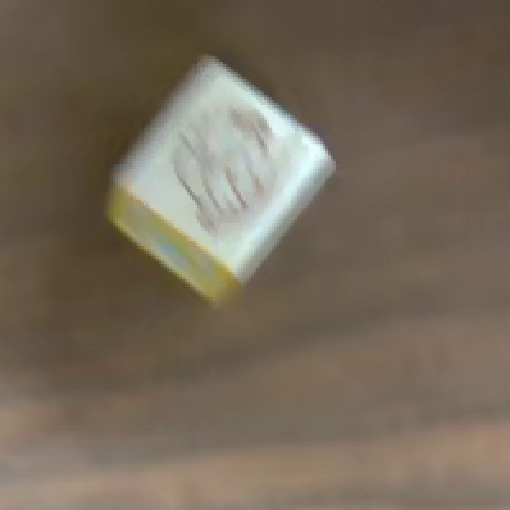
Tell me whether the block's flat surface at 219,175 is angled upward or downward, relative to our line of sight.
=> upward
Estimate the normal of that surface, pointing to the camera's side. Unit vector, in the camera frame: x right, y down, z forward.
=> x=0.23, y=-0.22, z=-0.95
